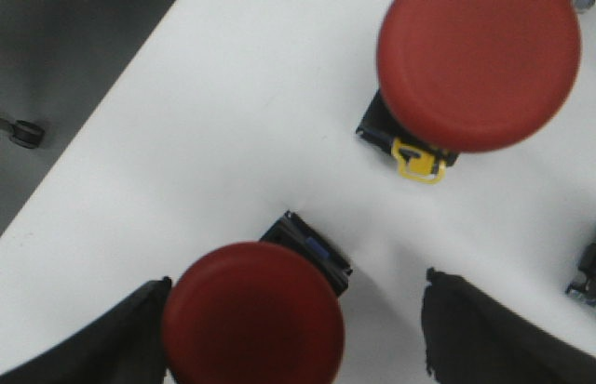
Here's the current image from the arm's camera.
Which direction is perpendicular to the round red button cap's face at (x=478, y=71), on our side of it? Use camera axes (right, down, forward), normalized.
[-0.08, 0.01, -1.00]
